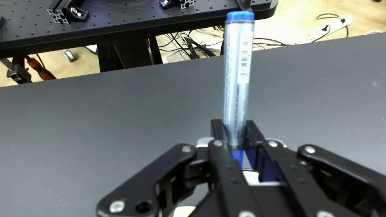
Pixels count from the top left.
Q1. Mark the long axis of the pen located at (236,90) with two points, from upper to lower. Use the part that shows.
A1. (239,11) and (234,164)

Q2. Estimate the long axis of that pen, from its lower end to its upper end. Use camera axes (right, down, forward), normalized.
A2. [-0.03, -0.95, -0.32]

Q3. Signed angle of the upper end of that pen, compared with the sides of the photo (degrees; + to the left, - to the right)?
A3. -2

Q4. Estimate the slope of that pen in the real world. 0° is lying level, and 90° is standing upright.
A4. 50°

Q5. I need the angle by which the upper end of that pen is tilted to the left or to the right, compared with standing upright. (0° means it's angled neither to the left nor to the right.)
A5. 13° left

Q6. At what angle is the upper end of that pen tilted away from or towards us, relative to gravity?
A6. 39° away

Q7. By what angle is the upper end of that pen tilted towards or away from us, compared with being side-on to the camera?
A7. 15° towards

